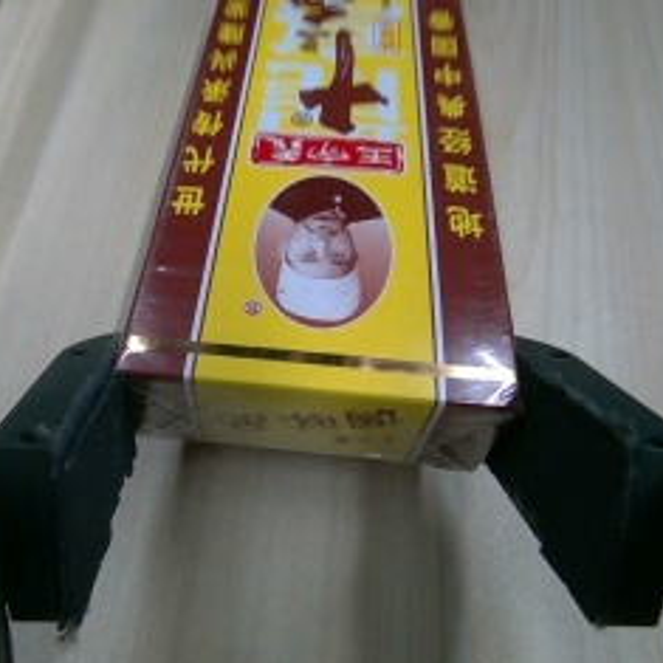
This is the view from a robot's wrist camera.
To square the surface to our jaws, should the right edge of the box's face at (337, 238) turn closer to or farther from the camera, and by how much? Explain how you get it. Normal (right, down, forward): (0.09, -0.50, -0.86)
Line between the fingertips: (0.99, 0.00, 0.12)
Result: Turn it 1 degree farther from the camera.
